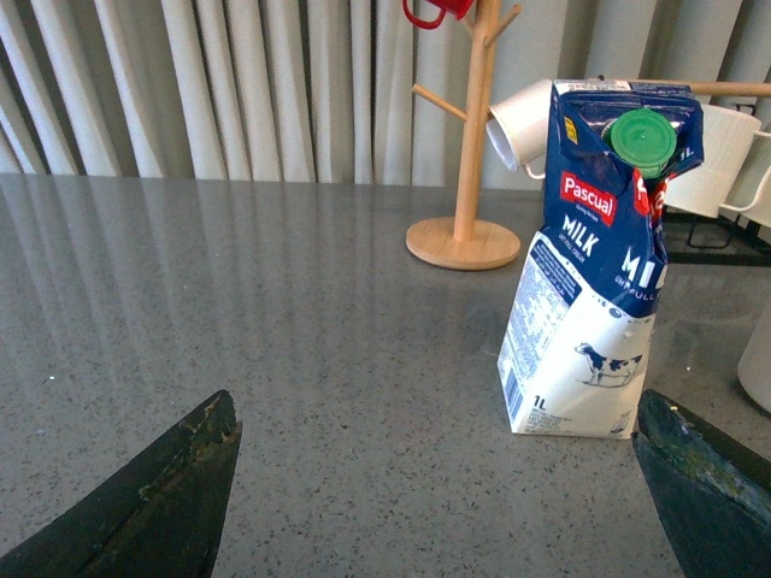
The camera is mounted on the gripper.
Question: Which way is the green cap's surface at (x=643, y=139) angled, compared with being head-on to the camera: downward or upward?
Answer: up

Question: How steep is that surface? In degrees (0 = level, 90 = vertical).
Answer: 46°

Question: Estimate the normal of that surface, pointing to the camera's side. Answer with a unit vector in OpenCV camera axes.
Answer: x=-0.14, y=-0.28, z=-0.95

